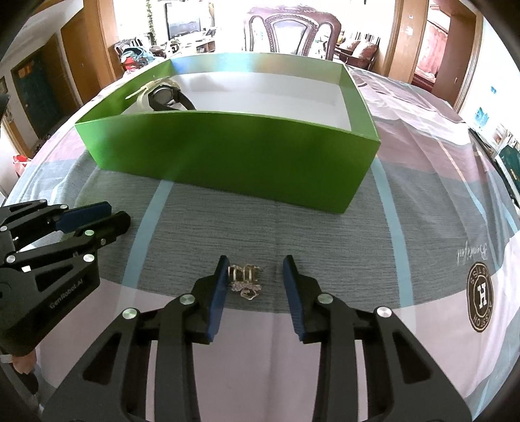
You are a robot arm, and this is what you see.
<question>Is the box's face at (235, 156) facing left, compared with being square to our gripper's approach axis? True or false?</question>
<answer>True</answer>
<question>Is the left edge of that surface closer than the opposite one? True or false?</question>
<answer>False</answer>
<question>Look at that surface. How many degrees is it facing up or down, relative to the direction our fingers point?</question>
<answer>Down by 42 deg</answer>
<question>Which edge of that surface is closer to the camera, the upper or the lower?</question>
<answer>Upper</answer>
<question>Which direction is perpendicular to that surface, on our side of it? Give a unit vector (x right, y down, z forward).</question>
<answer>(-0.23, 0.81, -0.54)</answer>
